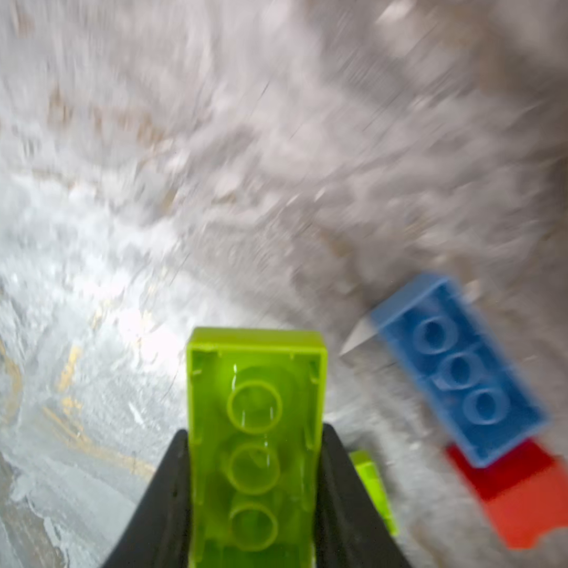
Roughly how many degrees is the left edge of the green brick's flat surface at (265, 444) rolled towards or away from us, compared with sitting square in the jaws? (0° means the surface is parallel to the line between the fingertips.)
Away by 2 deg.
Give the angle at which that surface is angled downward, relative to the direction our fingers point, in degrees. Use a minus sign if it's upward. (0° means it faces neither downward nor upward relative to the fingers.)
-19
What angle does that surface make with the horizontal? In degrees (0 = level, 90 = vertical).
5 deg.
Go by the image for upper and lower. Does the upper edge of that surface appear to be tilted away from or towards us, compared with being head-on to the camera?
Towards.
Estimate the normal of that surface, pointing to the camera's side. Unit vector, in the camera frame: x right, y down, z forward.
x=0.07, y=0.22, z=-0.97
